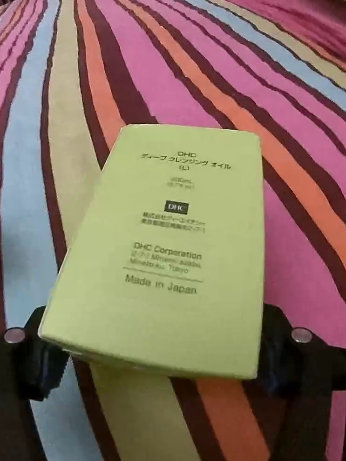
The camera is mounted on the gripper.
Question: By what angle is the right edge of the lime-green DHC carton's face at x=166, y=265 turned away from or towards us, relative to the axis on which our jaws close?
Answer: Towards by 2°

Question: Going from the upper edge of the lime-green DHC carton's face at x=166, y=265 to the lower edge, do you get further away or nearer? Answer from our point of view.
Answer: Nearer

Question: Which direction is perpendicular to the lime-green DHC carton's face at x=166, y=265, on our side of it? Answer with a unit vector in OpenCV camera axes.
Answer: [0.01, -0.49, -0.87]

